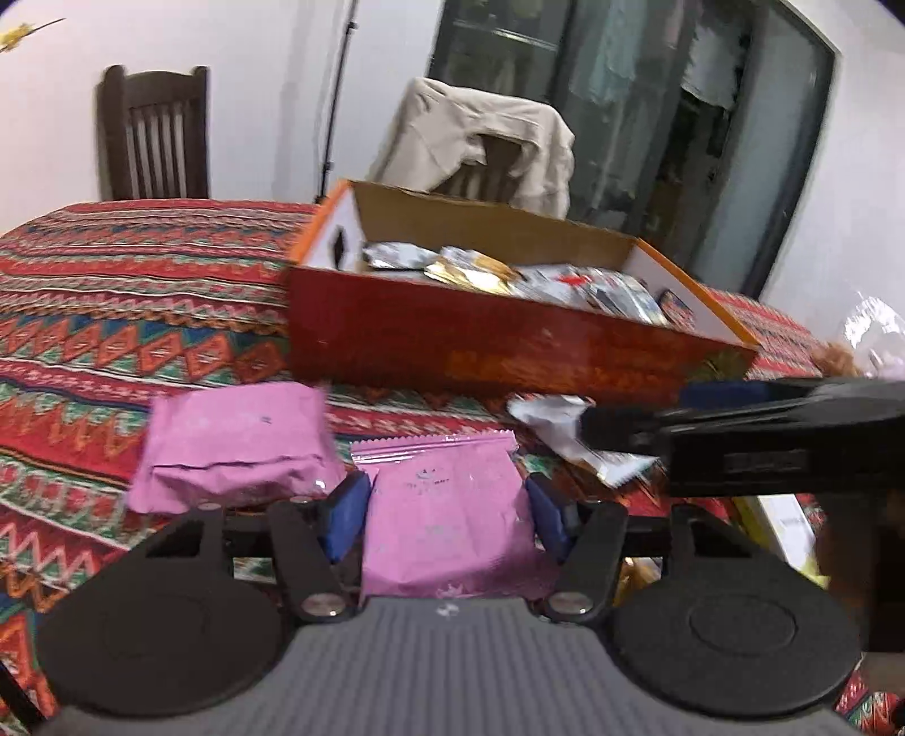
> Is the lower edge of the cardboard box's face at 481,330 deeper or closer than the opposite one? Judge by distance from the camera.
deeper
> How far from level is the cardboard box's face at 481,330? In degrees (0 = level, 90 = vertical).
87°
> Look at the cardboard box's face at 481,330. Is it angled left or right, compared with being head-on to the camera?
right
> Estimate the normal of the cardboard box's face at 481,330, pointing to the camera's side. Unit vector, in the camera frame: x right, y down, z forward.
x=0.08, y=0.63, z=-0.77
